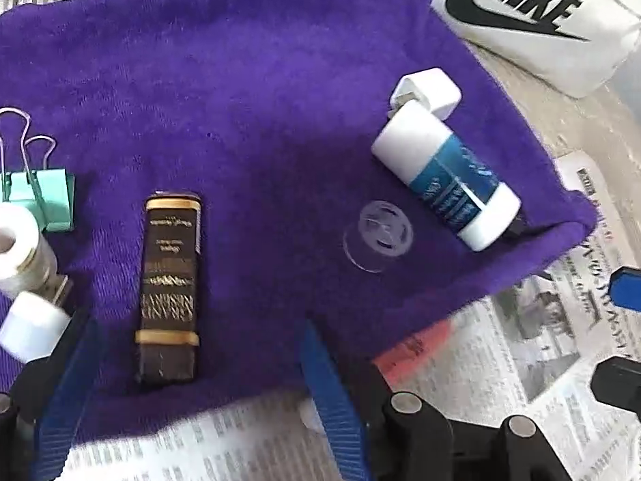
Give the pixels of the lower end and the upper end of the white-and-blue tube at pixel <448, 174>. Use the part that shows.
<501, 234> and <390, 117>
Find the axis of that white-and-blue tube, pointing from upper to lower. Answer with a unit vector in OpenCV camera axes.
[0.69, 0.72, -0.07]
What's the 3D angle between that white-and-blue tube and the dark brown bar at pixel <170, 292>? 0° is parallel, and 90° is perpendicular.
41°.
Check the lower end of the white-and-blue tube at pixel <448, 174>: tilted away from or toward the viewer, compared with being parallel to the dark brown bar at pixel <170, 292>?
Away.
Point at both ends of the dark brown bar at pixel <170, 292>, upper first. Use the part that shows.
<175, 192> and <166, 391>
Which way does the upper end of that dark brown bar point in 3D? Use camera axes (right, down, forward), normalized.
[-0.11, -0.90, 0.42]
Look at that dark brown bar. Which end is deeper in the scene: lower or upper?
Upper.
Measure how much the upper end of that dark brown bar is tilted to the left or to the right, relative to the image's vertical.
3° right.
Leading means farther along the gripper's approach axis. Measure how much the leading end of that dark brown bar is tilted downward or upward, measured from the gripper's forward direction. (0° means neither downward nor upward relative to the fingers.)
45° up.
